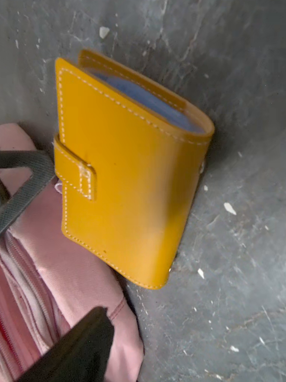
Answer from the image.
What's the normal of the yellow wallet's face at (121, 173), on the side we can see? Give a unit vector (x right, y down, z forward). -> (-0.61, 0.47, -0.64)
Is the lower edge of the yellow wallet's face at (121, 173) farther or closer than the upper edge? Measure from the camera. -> Farther
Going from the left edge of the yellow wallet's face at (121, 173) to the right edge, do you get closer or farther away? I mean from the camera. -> Closer
